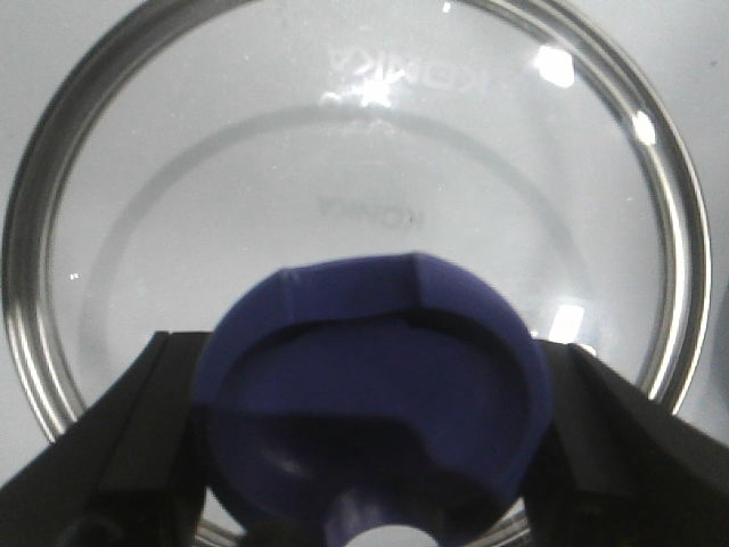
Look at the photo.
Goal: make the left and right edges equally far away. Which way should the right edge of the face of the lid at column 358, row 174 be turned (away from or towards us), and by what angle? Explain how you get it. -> Normal (right, down, forward): (0.05, 0.21, -0.98)
Result: turn it towards us by 2°
